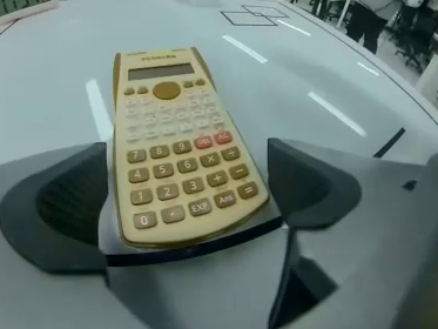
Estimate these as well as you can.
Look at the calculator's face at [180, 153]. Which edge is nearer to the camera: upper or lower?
Lower.
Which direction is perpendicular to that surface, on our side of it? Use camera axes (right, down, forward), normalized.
[0.17, -0.38, -0.91]
